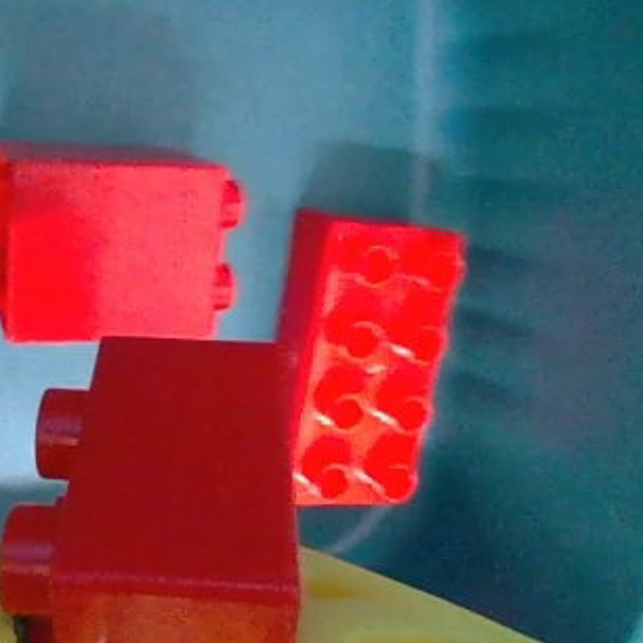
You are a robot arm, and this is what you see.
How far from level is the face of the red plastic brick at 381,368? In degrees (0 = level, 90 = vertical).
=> 4 degrees.
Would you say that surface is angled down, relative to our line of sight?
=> Yes.
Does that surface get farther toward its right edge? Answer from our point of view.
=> Yes.
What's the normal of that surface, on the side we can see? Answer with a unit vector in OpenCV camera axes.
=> [0.41, 0.24, -0.88]
